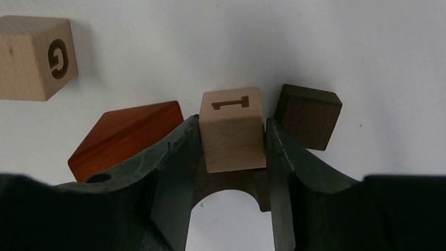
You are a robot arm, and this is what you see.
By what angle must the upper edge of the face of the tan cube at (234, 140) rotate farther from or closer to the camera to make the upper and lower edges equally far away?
Turn it 33° farther from the camera
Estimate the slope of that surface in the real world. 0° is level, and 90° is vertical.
3°
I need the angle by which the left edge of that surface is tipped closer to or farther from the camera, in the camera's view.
1° farther
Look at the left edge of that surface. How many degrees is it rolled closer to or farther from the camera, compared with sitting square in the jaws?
1° closer
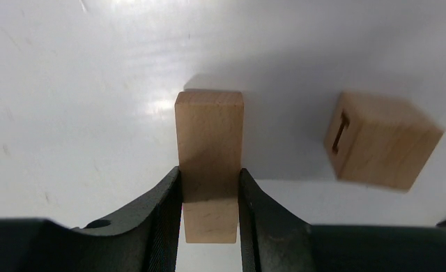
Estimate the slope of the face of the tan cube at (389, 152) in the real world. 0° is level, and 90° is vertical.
4°
